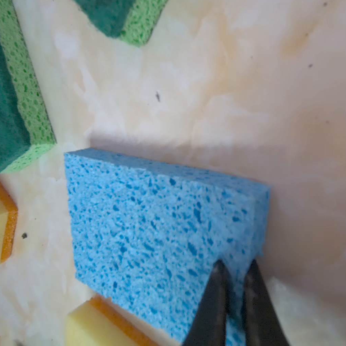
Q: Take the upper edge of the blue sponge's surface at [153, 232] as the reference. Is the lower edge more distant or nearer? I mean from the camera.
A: More distant.
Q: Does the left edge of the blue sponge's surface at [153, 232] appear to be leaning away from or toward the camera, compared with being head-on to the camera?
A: Away.
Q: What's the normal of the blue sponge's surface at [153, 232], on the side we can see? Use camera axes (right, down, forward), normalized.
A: x=-0.65, y=0.22, z=-0.73
